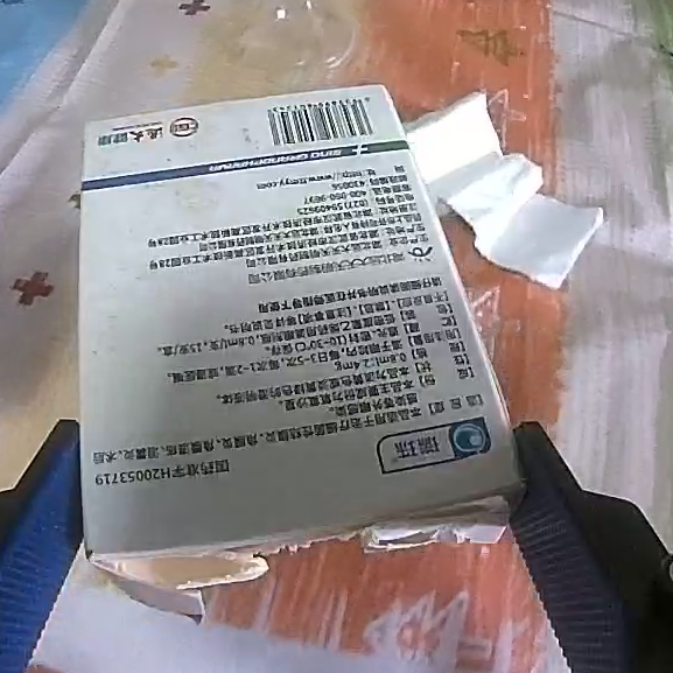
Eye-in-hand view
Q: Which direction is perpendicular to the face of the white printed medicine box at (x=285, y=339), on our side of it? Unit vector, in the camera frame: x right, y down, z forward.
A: (0.04, -0.52, -0.85)
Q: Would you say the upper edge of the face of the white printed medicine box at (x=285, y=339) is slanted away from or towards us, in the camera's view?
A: away
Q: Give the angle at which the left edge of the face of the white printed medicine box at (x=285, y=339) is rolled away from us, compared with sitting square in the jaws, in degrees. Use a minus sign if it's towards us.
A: 0
